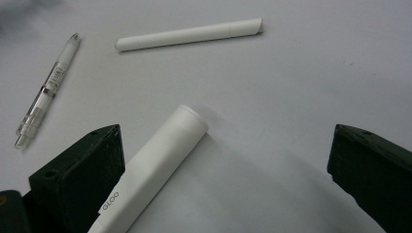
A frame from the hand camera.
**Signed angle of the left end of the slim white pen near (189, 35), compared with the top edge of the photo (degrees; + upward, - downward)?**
-8

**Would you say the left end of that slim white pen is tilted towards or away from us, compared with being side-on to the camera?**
Away

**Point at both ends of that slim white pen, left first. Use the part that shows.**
(115, 45) and (262, 26)

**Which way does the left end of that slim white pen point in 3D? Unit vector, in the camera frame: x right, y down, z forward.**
x=-0.97, y=0.03, z=0.25

